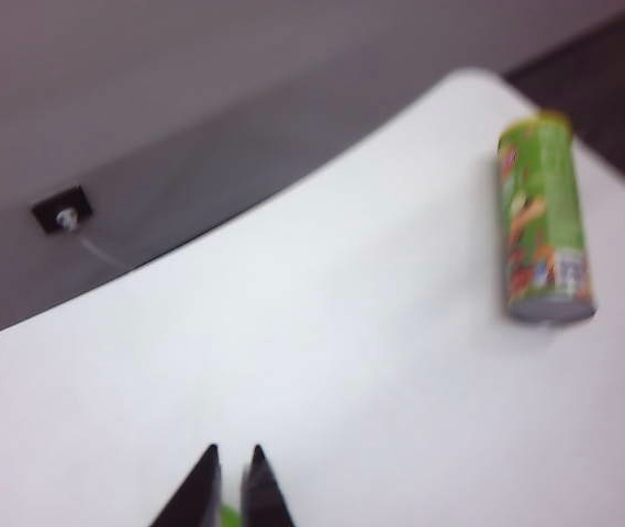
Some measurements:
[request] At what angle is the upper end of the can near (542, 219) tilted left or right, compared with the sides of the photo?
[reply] Left by 6 deg.
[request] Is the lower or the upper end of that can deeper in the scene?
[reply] Upper.
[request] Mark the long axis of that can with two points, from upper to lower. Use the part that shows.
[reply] (531, 114) and (552, 322)
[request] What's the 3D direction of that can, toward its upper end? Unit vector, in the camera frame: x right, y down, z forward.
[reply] (0.14, -0.85, 0.50)
